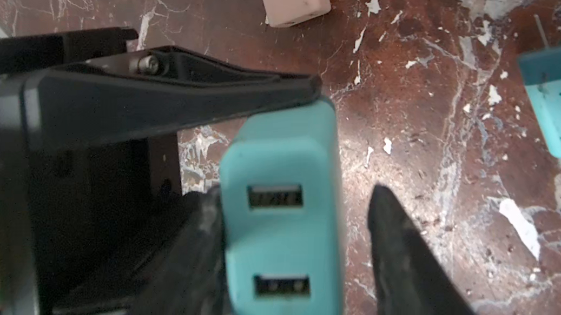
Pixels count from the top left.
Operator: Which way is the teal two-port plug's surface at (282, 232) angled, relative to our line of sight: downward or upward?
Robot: Down.
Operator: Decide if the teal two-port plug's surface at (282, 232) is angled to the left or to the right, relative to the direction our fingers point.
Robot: Left.
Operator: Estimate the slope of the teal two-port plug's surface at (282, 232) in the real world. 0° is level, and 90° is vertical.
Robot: 24 degrees.
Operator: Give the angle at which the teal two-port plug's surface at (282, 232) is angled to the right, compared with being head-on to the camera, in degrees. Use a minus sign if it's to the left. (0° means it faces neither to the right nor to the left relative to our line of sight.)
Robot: -10
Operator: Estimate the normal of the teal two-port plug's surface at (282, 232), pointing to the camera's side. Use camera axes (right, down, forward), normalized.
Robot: [-0.15, 0.38, -0.91]
